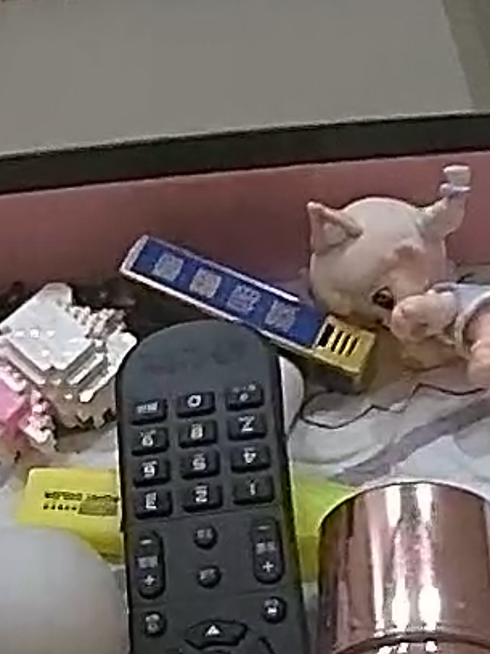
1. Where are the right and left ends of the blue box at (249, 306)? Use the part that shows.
(371, 362) and (127, 248)
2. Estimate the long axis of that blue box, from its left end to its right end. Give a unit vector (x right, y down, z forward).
(0.88, 0.42, -0.23)
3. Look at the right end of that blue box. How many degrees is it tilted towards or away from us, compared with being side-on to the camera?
towards by 14 degrees
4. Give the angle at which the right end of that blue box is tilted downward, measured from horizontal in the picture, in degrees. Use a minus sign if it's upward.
25
